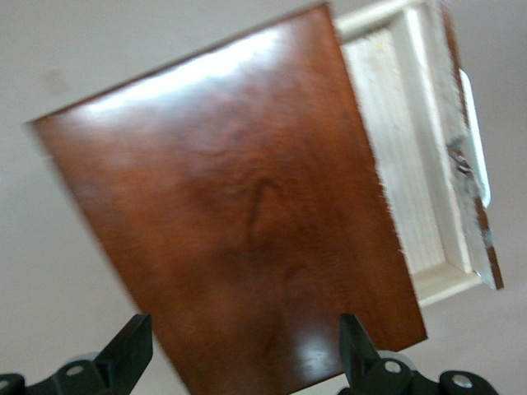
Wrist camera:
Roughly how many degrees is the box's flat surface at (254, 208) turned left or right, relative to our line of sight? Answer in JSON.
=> {"direction": "right", "degrees": 3}
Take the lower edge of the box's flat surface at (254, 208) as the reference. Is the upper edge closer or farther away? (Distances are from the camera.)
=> Closer
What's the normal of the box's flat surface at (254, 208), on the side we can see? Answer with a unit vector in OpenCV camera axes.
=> (0.08, 0.24, -0.97)
